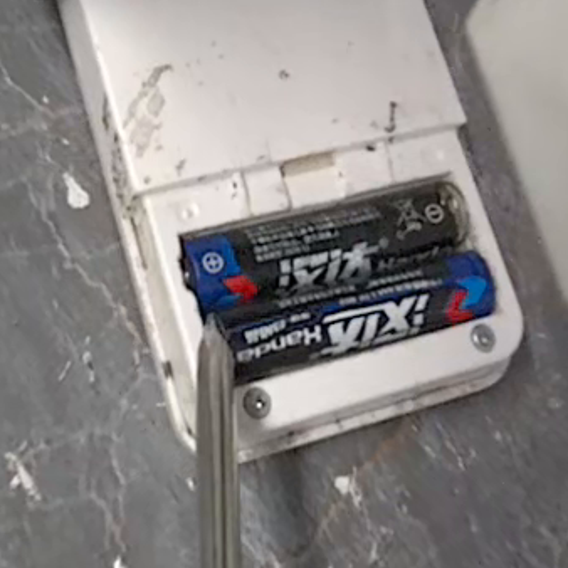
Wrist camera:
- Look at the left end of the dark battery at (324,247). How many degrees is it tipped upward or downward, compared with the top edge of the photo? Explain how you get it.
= Ends: left (188,284); right (463,210)
Result: Downward by 15 degrees
